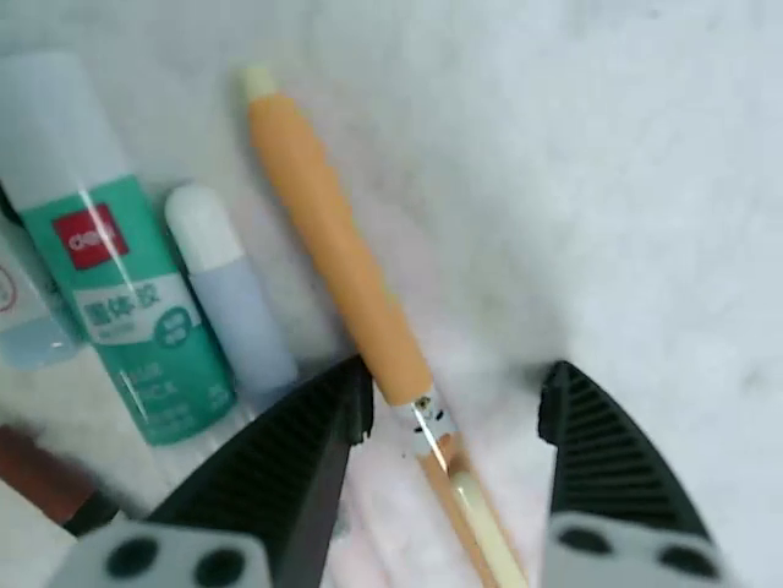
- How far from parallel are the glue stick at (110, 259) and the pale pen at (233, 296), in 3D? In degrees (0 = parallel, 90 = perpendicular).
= 2°.
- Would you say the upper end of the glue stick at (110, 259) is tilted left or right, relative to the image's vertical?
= Left.
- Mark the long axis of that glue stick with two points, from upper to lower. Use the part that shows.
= (9, 54) and (200, 433)
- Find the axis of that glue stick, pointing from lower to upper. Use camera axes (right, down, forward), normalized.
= (-0.33, -0.90, -0.28)
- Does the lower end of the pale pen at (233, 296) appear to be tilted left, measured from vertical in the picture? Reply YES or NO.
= NO
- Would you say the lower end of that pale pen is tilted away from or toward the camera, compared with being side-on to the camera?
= Away from the camera.
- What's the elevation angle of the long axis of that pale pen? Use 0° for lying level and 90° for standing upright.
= 4°.
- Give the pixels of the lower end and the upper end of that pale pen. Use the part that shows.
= (280, 402) and (184, 184)
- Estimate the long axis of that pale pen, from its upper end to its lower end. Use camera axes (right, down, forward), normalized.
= (0.32, 0.91, 0.26)
